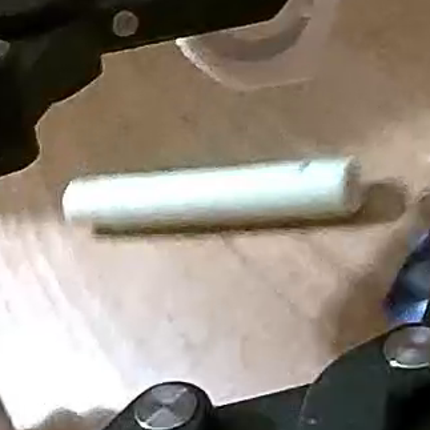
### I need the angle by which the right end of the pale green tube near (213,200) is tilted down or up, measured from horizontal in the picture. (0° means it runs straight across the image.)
Up by 4°.

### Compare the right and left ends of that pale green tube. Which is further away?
Left.

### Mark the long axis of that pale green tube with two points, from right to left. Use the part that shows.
(366,188) and (62,207)

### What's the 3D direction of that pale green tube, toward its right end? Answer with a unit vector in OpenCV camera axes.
[0.84, -0.07, -0.54]

